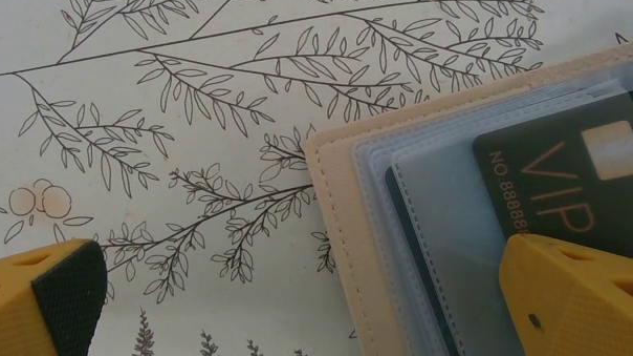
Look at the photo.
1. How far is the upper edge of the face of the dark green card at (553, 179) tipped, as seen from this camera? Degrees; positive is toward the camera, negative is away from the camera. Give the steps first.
Normal (right, down, forward): [-0.11, 0.02, -0.99]
Result: 0
